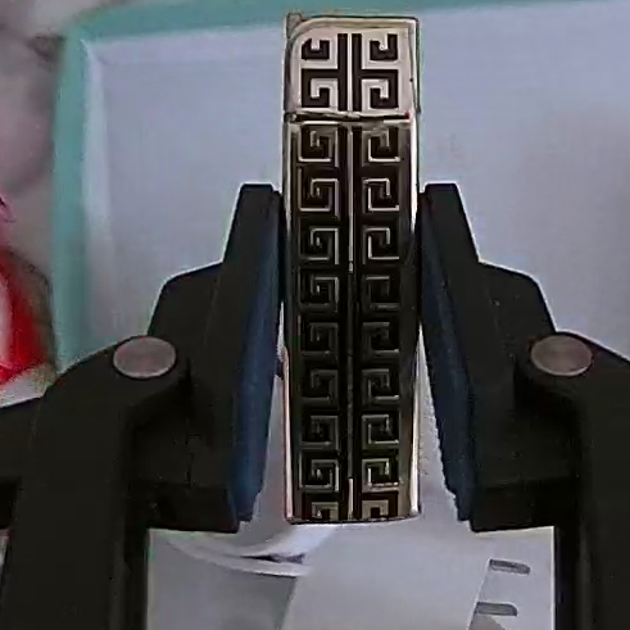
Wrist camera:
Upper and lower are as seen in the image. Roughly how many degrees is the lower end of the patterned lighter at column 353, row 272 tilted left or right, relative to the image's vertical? Left by 2 degrees.
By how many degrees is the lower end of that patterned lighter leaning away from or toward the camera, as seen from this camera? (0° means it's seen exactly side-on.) Away from the camera by 8 degrees.
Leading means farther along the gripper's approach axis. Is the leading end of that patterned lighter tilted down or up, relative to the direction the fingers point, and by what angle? Up by 62 degrees.
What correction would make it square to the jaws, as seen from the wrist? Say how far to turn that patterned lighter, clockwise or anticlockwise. Turn it anticlockwise by 2 degrees.
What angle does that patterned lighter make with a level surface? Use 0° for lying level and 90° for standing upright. 9 degrees.
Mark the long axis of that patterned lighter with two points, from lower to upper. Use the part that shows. column 344, row 526 and column 359, row 14
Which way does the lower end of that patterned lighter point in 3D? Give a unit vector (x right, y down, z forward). (-0.03, 0.98, 0.17)
